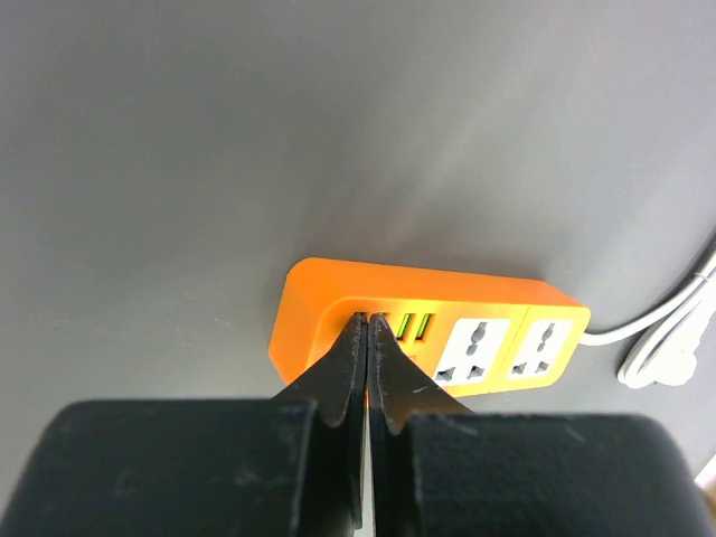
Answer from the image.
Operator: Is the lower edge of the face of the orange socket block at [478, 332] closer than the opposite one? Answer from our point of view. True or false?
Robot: false
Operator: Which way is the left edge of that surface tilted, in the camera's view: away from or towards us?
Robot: towards us
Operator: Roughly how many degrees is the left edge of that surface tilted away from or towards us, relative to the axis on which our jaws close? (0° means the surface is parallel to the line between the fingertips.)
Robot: 30° towards us
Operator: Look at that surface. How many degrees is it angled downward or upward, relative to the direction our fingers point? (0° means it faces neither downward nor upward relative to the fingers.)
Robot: 23° upward
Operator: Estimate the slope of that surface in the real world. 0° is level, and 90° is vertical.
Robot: 3°
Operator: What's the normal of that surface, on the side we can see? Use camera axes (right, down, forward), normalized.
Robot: (0.47, 0.39, -0.79)
